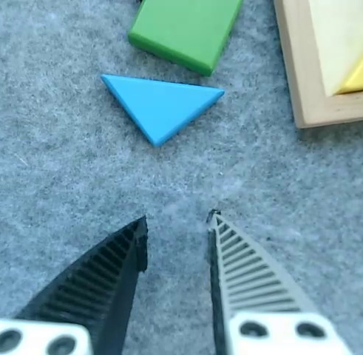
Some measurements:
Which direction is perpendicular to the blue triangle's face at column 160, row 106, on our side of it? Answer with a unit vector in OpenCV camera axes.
[0.07, -0.06, -1.00]
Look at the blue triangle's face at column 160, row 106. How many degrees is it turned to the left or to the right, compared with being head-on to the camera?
0°
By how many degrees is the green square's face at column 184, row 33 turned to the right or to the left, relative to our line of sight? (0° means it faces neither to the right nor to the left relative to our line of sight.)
3° right
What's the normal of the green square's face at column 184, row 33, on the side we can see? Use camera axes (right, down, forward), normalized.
[0.05, -0.04, -1.00]
